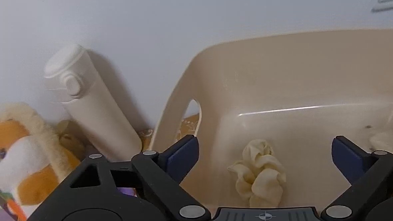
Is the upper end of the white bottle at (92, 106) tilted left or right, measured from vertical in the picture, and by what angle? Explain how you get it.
Ends: upper (58, 50); lower (132, 157)
Result: 35° left.
